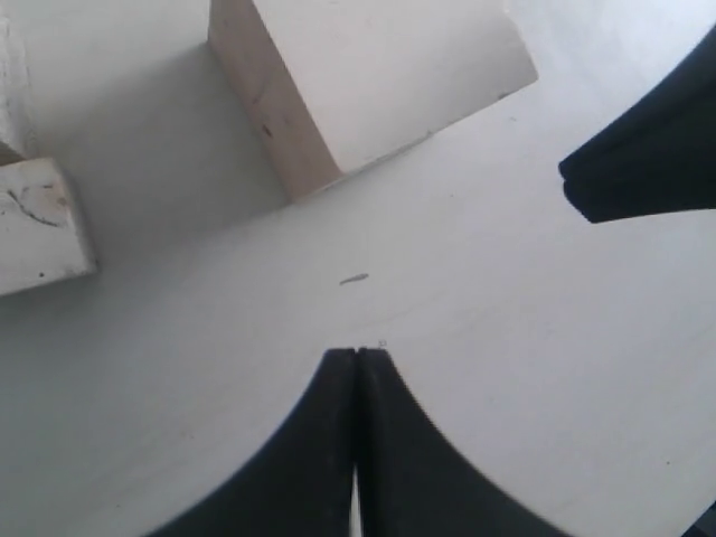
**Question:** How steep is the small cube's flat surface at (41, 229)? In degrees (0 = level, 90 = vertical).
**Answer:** 1 degree.

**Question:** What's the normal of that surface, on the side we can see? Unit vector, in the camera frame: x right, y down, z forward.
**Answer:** (0.31, 0.01, -0.95)

